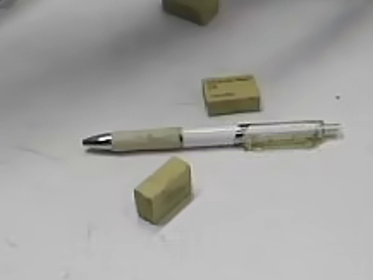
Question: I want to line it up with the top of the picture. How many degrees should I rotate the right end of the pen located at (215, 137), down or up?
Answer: Turn it down by 3°.

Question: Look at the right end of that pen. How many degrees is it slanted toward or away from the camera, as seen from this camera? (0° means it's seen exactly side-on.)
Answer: Away by 5°.

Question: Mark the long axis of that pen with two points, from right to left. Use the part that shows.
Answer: (341, 131) and (83, 143)

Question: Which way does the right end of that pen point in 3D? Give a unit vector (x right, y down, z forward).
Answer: [1.00, -0.06, 0.05]

